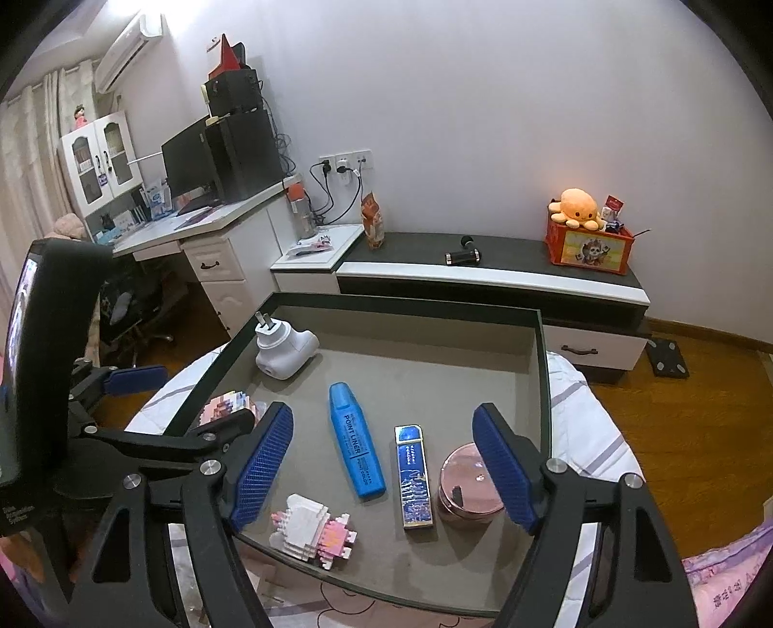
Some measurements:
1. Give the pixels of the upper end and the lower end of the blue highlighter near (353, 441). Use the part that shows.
(336, 382) and (372, 499)
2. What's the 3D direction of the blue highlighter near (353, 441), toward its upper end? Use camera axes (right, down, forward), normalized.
(-0.32, -0.61, 0.72)
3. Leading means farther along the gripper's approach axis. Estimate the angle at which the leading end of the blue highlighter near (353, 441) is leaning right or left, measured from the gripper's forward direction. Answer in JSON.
{"direction": "left", "degrees": 20}
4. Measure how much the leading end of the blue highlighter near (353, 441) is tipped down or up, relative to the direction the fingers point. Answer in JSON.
{"direction": "up", "degrees": 28}
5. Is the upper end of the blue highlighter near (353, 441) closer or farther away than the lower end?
Farther away.
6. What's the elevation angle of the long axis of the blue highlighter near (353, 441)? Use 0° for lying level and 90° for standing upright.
4°.
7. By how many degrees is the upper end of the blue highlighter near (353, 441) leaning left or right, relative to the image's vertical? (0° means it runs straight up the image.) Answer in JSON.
{"direction": "left", "degrees": 17}
